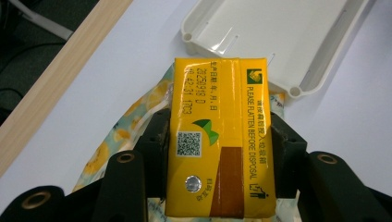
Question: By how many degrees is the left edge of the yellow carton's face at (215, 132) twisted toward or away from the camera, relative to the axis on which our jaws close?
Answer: away by 2 degrees

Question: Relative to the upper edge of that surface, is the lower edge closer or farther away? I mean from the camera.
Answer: closer

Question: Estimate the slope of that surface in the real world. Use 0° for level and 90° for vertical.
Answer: 6 degrees

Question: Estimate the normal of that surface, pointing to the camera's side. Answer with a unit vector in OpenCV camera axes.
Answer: (-0.03, -0.28, -0.96)

